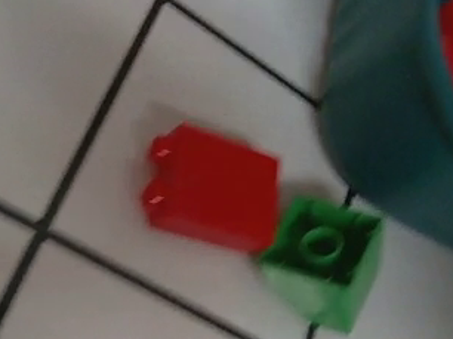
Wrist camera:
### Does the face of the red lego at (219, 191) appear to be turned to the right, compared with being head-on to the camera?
yep

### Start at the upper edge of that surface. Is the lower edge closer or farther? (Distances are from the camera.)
closer

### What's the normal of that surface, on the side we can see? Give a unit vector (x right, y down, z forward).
(0.48, -0.33, -0.81)

